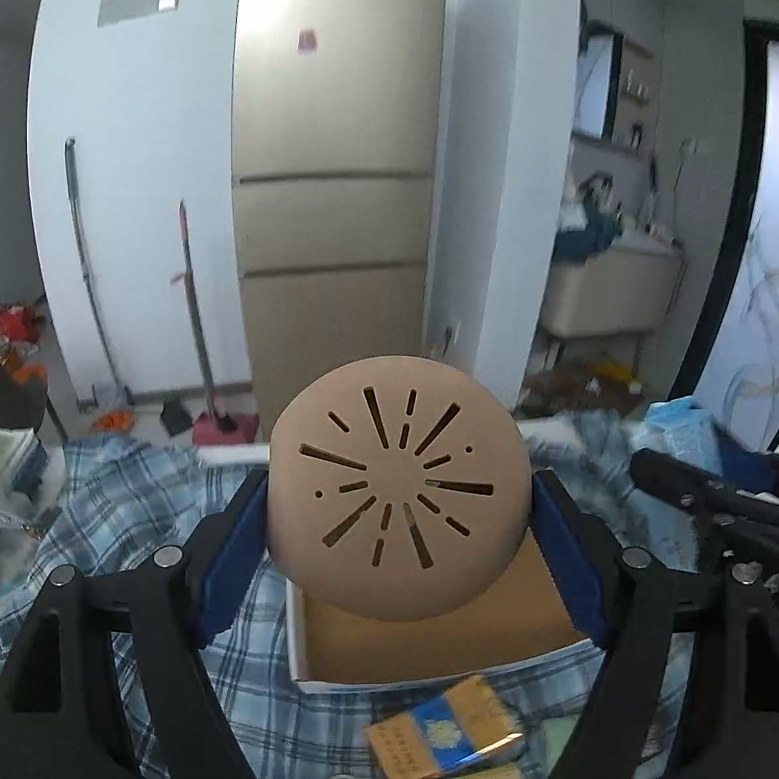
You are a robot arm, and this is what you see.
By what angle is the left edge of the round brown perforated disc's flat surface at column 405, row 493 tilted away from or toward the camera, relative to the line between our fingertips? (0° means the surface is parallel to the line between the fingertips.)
Toward the camera by 1 degree.
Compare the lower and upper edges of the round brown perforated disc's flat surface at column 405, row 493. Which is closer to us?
The lower edge.
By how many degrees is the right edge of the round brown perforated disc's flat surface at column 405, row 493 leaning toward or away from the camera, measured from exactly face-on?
Away from the camera by 2 degrees.
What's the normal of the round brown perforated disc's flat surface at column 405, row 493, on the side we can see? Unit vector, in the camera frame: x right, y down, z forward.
(0.01, -0.46, -0.89)
